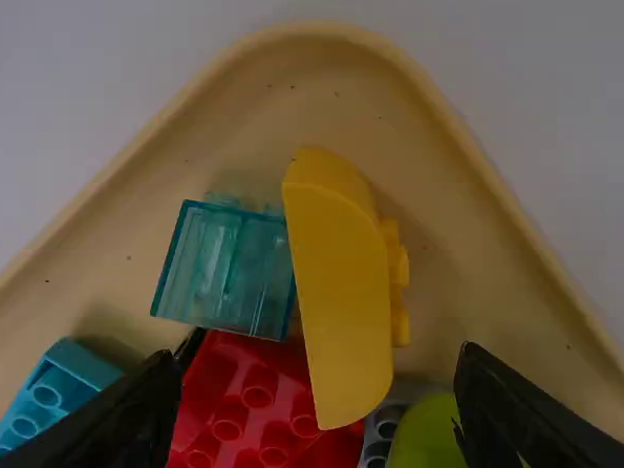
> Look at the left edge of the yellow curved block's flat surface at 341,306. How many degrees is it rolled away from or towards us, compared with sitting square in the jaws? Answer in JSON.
{"direction": "away", "degrees": 2}
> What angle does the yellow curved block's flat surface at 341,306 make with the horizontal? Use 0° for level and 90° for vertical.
2 degrees
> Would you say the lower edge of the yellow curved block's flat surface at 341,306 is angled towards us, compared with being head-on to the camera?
no
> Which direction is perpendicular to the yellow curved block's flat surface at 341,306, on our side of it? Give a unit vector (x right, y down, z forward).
(-0.04, 0.37, -0.93)
